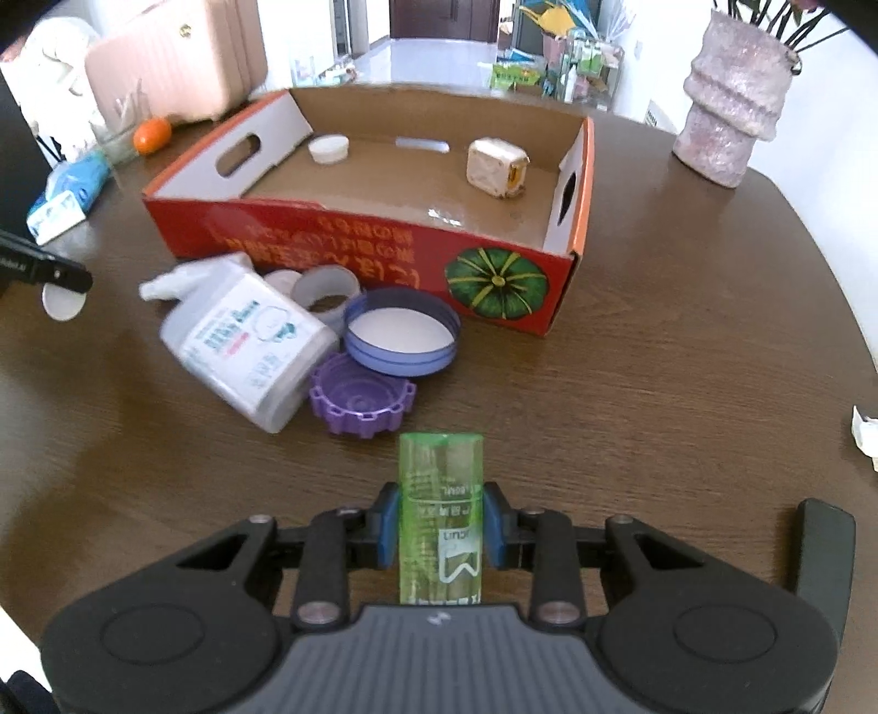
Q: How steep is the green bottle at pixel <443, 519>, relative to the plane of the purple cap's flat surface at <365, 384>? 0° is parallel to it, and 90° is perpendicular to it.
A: 19 deg
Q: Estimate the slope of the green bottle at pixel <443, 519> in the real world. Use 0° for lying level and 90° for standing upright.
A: 13 deg
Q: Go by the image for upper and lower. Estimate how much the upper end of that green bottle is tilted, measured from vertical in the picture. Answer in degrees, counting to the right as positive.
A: 2
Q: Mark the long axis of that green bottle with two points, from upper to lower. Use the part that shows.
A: <446, 433> and <440, 605>
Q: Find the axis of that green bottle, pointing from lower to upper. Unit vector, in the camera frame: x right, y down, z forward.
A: (0.04, -0.93, 0.37)
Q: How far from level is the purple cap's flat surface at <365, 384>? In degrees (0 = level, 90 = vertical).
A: 11 deg
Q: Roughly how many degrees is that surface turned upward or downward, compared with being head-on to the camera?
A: 36 deg up
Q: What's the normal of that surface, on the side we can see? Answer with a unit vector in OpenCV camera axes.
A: (0.18, -0.64, -0.74)
